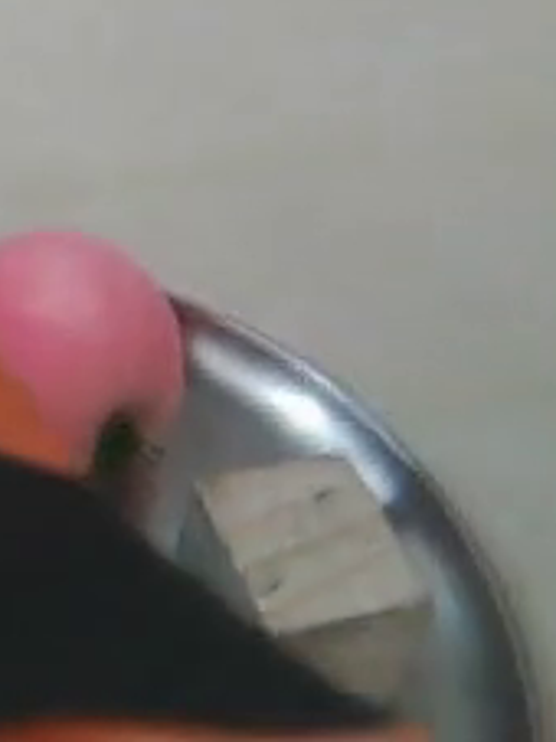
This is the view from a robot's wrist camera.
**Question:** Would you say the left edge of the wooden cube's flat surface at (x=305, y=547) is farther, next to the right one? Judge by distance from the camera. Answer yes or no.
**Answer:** No.

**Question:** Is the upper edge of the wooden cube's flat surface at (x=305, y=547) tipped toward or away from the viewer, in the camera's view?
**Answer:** Away from the viewer.

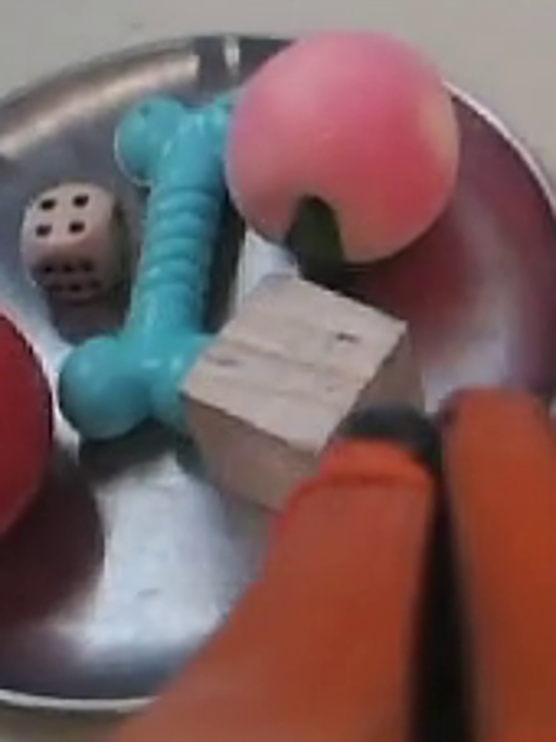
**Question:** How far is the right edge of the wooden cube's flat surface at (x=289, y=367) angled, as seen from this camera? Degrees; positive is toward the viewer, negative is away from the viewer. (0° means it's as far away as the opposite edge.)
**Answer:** 13

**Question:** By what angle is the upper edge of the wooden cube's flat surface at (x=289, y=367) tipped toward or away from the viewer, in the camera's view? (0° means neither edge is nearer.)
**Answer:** Away from the viewer by 39 deg.

